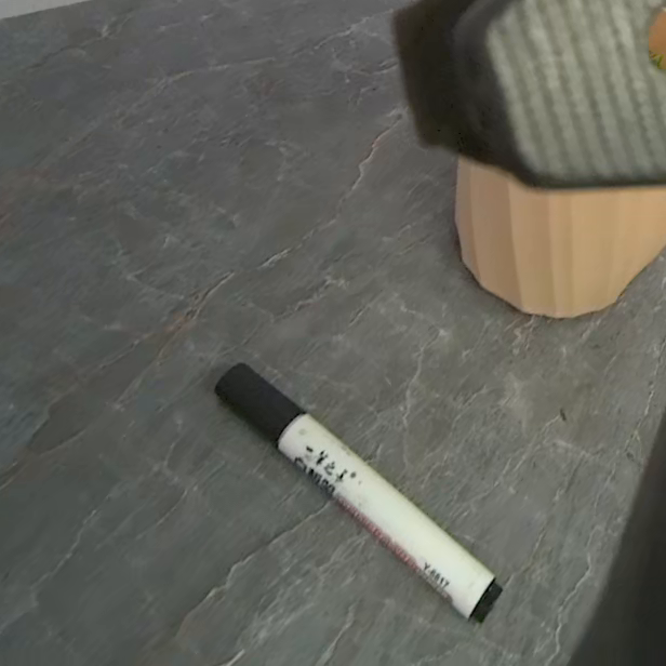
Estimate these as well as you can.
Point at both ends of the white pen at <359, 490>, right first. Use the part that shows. <492, 607> and <225, 372>
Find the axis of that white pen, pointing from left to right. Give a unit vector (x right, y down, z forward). (0.71, 0.61, -0.35)
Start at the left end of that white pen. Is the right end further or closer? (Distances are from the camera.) Closer.
